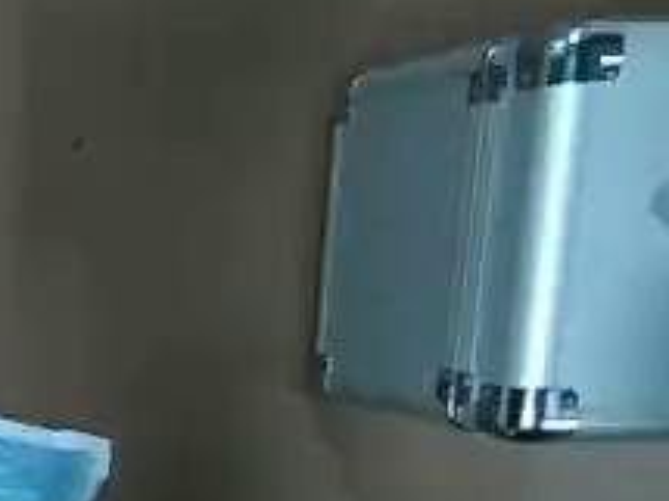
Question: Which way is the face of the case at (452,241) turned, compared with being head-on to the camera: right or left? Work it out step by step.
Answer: Normal (right, down, forward): x=-0.87, y=-0.05, z=-0.50
Result: Left

